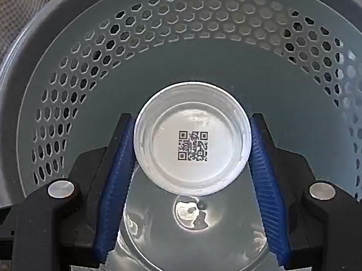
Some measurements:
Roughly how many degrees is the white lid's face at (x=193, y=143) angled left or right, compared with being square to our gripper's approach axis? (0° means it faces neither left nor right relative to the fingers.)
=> 6 degrees left
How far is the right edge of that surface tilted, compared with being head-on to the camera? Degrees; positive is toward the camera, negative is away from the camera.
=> 3
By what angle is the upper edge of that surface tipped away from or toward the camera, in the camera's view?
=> 4 degrees away from the camera
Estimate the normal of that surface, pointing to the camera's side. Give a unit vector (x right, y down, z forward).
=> x=-0.09, y=-0.10, z=-0.99
